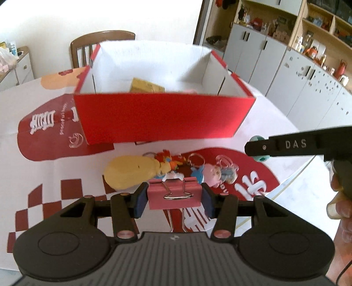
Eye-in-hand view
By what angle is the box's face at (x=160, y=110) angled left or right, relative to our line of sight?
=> Right by 11°
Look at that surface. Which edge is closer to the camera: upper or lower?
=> The upper edge
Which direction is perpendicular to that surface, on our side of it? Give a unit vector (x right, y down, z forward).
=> (0.19, 0.83, -0.53)
